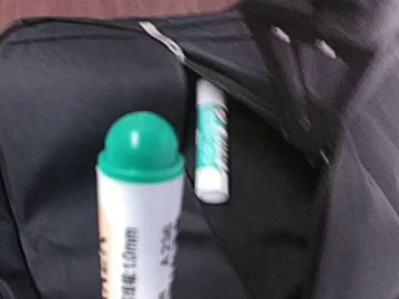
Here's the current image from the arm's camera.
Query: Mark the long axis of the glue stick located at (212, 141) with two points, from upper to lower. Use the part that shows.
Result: (211, 79) and (211, 203)
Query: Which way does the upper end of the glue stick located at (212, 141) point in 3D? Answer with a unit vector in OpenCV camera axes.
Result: [0.02, -0.91, 0.41]
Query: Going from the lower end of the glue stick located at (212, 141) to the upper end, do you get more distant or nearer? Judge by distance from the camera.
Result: more distant
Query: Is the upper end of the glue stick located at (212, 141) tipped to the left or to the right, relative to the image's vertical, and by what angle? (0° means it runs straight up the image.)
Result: 0 degrees
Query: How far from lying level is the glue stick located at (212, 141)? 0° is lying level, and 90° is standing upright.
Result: 4 degrees
